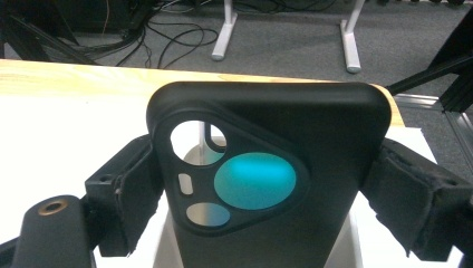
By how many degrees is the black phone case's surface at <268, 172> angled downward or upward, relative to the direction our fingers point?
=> 10 degrees down
